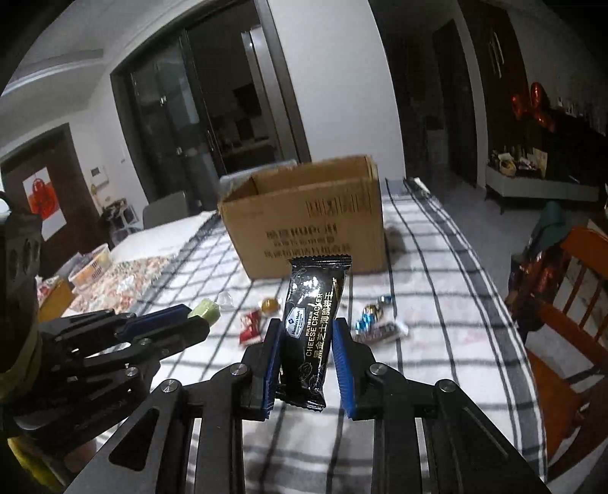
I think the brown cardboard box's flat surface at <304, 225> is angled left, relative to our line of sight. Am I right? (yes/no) Yes
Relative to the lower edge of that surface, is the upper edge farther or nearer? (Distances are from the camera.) Nearer
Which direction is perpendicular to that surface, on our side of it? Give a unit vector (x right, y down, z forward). (-0.18, 0.58, -0.80)
